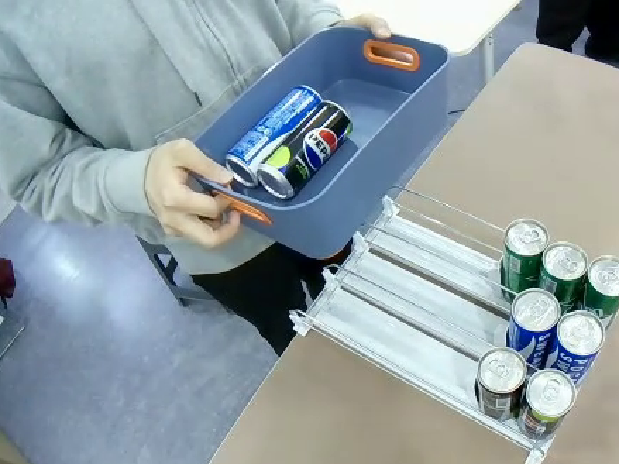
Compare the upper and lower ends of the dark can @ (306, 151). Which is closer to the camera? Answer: the lower end
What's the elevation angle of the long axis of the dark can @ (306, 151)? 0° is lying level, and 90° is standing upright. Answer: 2°
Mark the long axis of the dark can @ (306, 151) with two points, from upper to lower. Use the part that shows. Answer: (346, 112) and (268, 190)
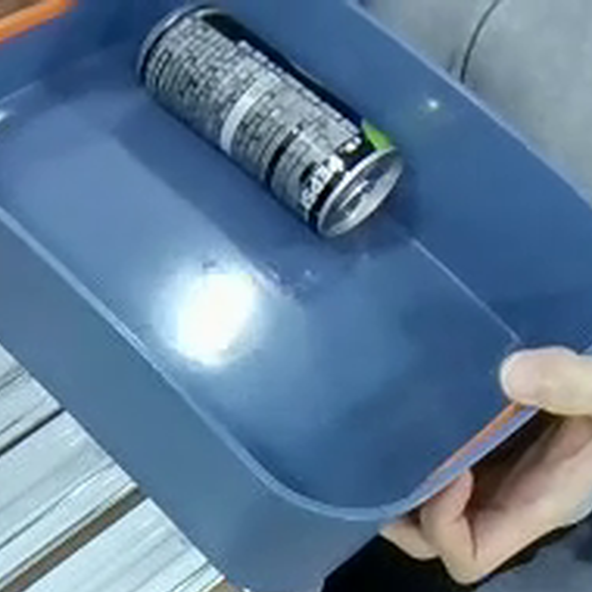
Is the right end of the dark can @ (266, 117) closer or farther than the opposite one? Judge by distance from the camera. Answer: closer
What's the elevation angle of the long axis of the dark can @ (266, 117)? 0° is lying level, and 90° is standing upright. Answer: 2°
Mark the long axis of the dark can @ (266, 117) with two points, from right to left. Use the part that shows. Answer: (381, 203) and (148, 36)
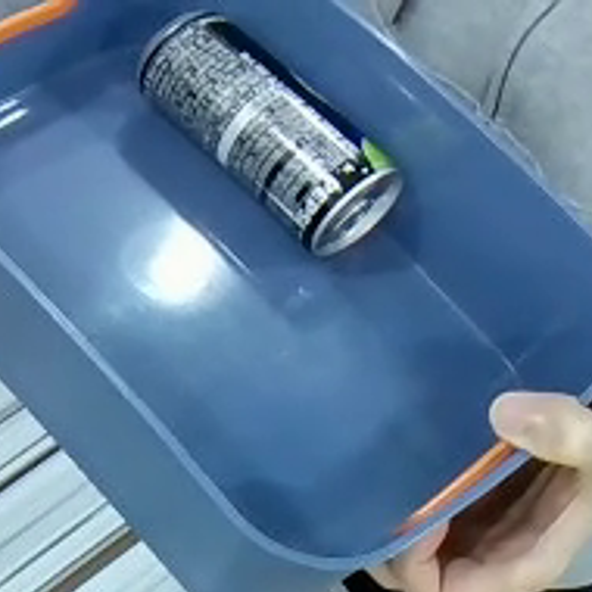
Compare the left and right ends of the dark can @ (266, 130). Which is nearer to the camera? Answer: the right end
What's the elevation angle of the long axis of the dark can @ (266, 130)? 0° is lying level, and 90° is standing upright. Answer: 3°
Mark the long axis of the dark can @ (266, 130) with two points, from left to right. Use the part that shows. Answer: (160, 32) and (368, 233)
